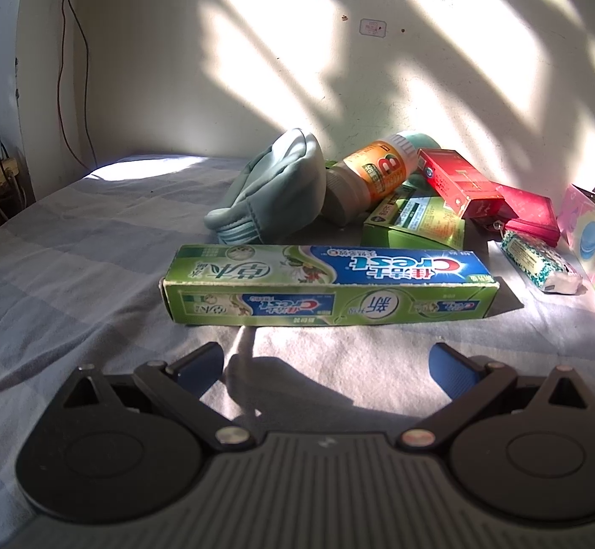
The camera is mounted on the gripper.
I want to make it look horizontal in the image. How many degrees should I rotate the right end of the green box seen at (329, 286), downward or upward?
turn it up by 1 degree
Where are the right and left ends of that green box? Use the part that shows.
(498, 287) and (160, 283)
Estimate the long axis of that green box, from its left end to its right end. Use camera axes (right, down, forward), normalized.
(1.00, 0.02, 0.03)
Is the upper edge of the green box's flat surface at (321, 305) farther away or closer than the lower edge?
closer
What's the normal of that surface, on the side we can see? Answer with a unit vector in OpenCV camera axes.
(0.03, 0.56, -0.83)
